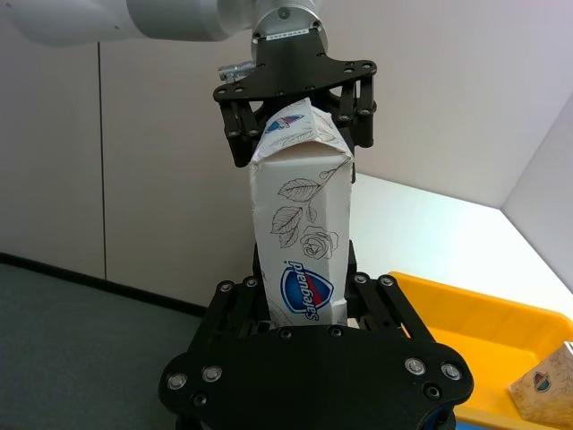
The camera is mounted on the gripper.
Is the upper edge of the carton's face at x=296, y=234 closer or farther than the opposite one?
closer
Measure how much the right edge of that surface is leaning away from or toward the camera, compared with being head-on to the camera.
toward the camera by 8 degrees
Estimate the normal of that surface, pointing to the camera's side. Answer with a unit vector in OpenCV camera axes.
(-0.15, 0.45, -0.88)
